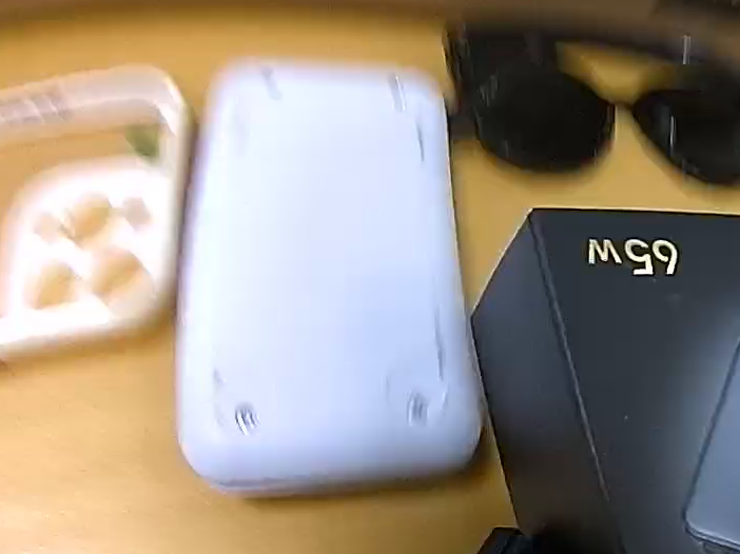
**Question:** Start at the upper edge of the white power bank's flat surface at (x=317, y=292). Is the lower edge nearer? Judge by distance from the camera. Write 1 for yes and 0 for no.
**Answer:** 1

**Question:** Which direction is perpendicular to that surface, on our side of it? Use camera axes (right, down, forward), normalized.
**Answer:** (0.11, -0.48, -0.87)

